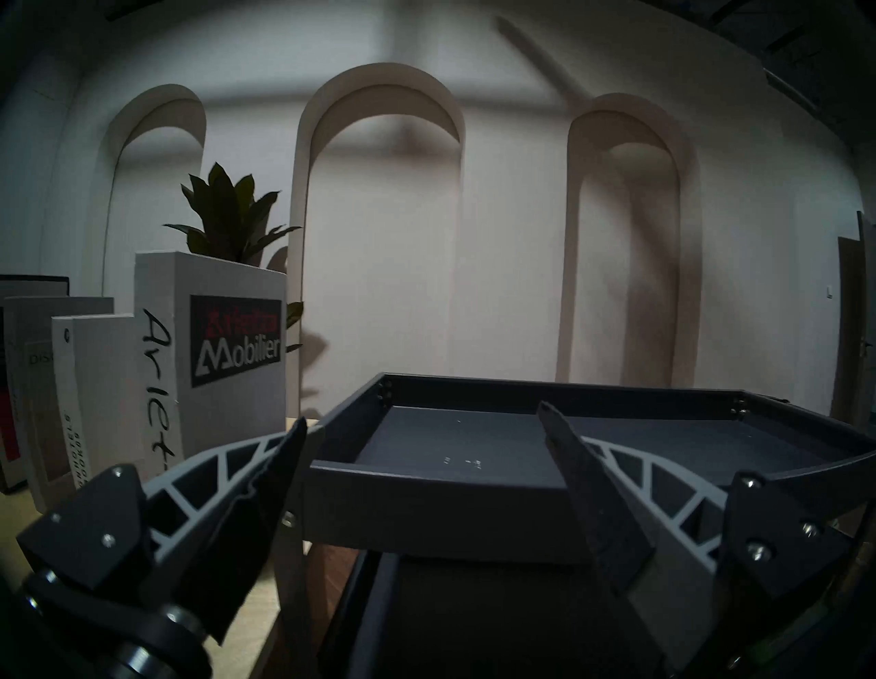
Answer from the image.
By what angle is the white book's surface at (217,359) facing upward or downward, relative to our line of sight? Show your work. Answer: Normal (right, down, forward): [1.00, 0.06, -0.02]
Result: Down by 7°.
